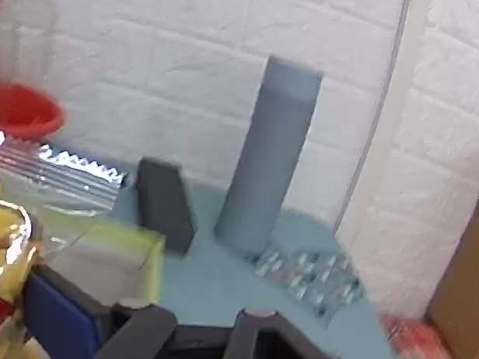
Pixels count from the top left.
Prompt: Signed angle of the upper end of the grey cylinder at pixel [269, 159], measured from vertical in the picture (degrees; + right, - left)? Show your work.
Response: Ends: upper [296, 63]; lower [235, 252]
Result: 18

